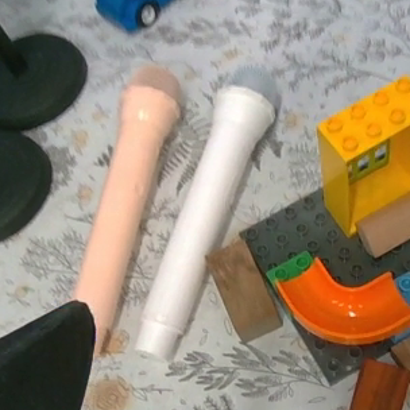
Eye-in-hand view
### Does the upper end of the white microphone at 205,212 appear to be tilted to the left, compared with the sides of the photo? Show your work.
Ends: upper 259,68; lower 151,355
Result: nope

